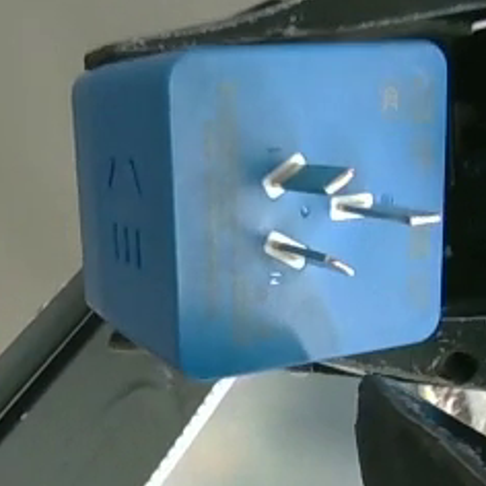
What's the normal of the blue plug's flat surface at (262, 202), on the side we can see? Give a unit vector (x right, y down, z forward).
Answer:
(0.50, 0.12, -0.86)
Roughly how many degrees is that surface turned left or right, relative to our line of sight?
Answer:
Right by 31°
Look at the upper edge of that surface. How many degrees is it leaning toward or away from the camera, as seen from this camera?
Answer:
Toward the camera by 5°
